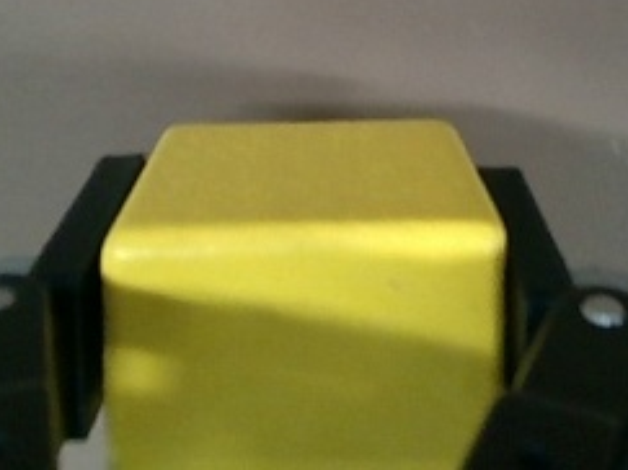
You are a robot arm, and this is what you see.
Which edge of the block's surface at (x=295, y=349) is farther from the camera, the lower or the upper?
Lower.

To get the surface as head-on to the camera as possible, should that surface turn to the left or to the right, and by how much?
Turn it right by 1°.

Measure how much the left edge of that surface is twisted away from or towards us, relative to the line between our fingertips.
Towards by 3°.

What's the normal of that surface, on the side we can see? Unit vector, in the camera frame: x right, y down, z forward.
(0.00, 0.45, -0.89)

